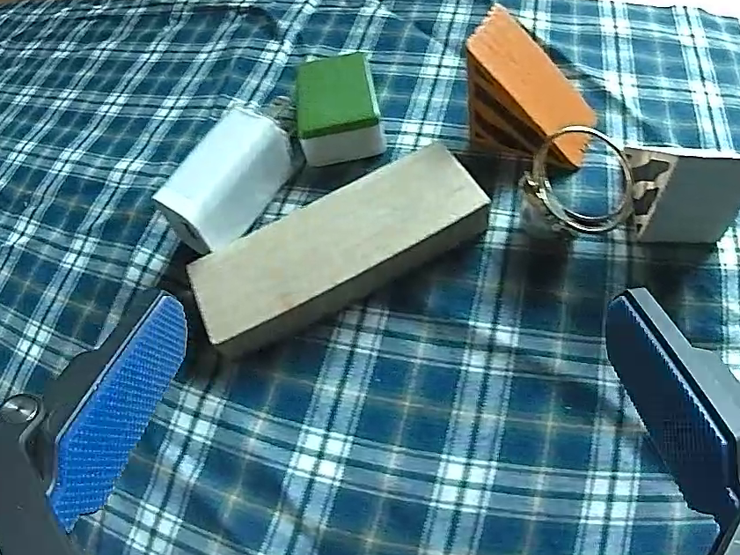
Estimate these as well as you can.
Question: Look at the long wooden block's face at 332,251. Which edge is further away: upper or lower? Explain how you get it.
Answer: Normal (right, down, forward): (-0.16, -0.43, -0.89)
Result: upper

